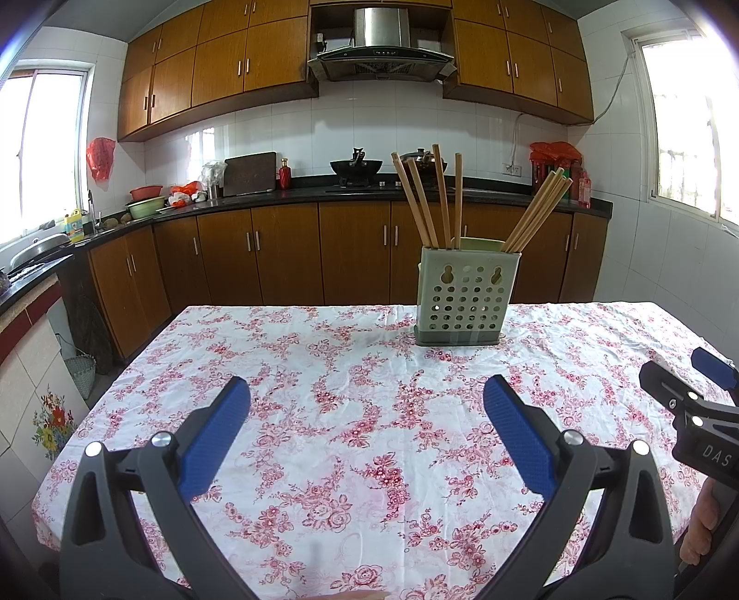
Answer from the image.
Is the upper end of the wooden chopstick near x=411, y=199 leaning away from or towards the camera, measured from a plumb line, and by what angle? towards by 25 deg
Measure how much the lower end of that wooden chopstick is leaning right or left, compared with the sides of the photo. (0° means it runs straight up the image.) right by 20 deg
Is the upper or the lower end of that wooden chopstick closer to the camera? upper
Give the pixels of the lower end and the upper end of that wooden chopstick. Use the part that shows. x=427, y=247 and x=393, y=152
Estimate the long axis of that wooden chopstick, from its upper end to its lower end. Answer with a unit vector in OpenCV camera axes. [0.37, 0.63, 0.68]
